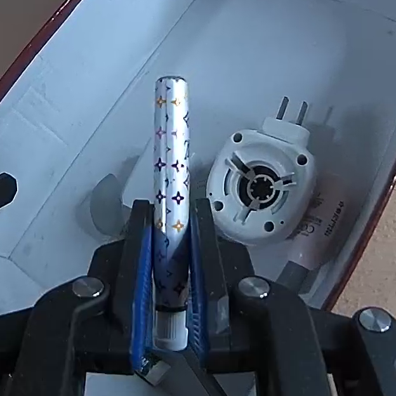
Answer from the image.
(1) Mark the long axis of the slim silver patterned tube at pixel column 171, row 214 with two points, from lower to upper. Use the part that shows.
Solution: column 173, row 351 and column 169, row 76
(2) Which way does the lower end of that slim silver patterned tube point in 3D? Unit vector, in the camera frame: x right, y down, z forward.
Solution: [0.02, 1.00, -0.07]
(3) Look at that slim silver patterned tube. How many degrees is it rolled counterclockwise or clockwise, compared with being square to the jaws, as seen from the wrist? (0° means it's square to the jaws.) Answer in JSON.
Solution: {"direction": "CCW", "degrees": 1}
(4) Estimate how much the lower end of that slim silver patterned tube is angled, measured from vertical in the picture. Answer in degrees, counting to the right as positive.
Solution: 1
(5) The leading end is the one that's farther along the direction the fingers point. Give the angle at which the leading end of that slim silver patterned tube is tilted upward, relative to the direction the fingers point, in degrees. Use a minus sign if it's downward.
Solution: 58
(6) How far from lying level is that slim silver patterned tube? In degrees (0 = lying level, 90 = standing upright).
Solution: 11°
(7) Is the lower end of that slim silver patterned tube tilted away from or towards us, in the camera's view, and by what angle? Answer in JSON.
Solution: {"direction": "towards", "degrees": 2}
